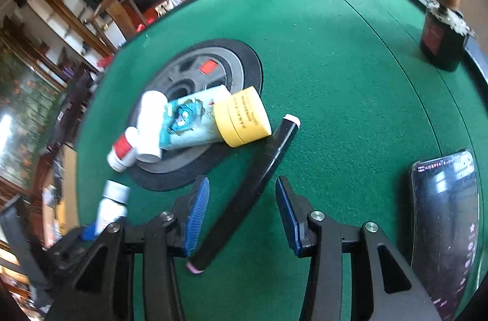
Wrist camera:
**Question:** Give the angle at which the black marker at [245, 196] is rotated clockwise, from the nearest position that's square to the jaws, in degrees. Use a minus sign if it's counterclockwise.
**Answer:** 34

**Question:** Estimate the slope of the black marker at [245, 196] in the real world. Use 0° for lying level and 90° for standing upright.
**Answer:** 3 degrees.

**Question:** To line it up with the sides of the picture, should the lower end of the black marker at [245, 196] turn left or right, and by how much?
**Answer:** Turn it 33 degrees right.

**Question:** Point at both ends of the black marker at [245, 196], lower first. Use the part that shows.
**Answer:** [192, 272] and [294, 115]

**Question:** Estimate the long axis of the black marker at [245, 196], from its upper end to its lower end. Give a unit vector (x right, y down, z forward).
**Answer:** [-0.53, 0.85, -0.01]

